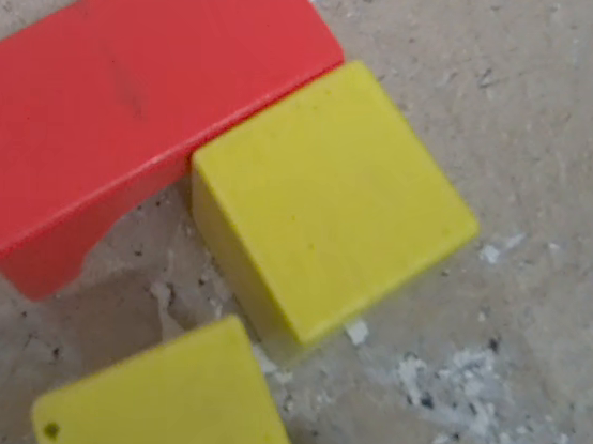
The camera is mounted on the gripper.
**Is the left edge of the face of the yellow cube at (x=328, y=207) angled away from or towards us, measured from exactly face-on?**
towards

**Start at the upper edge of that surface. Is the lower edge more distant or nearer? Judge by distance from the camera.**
nearer

